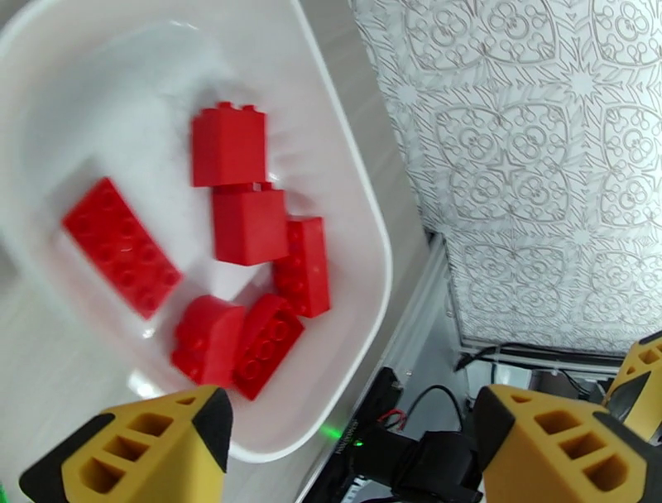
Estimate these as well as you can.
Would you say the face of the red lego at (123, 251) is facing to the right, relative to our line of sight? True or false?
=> True.
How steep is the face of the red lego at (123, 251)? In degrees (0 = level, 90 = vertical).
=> 2 degrees.
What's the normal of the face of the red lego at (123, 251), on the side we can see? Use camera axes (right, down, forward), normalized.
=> [0.78, 0.08, -0.62]
